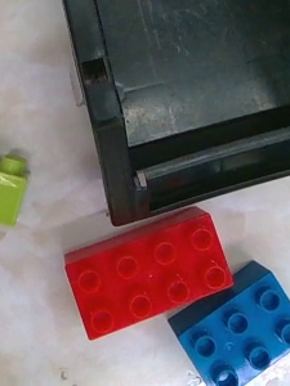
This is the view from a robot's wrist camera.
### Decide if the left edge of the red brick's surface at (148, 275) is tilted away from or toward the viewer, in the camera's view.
toward

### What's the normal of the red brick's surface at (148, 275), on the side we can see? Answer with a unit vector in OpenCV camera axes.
[0.17, 0.07, -0.98]

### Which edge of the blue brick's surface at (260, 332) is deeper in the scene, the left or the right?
right

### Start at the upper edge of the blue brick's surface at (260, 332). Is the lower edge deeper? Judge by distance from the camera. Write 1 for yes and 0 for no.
1

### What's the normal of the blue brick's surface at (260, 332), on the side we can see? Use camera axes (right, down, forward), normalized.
[0.16, 0.08, -0.98]

